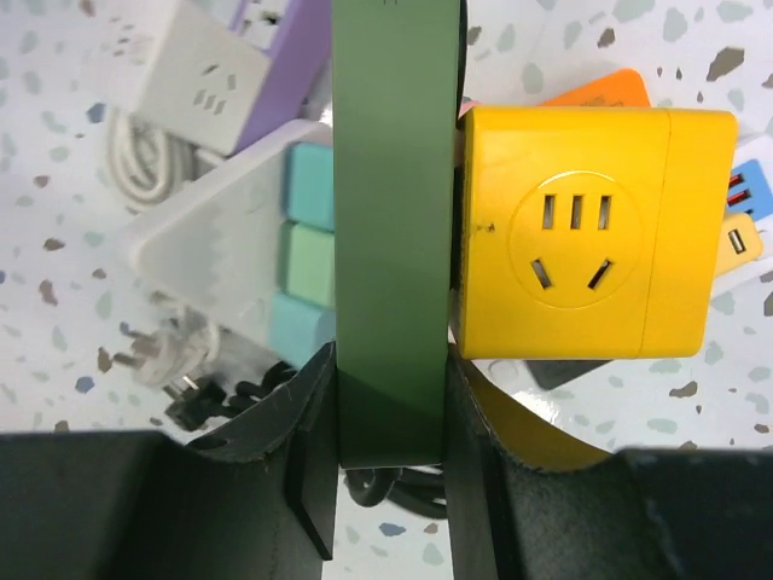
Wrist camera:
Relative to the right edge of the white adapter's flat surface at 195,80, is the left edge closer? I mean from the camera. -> yes
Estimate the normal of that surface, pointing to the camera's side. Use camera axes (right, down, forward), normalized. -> (0.73, 0.49, -0.48)
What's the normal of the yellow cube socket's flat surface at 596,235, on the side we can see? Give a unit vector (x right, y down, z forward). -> (0.01, 0.25, -0.97)
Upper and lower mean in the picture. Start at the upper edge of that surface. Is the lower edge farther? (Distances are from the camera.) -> yes
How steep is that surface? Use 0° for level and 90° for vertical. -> 8 degrees
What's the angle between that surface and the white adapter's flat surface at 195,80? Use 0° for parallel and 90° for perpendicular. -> 53 degrees
